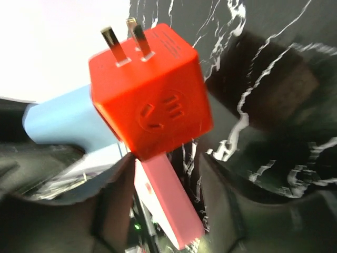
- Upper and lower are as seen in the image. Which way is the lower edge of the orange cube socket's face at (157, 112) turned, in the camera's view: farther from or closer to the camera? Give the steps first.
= Normal (right, down, forward): x=0.26, y=0.60, z=-0.75
Result: Farther
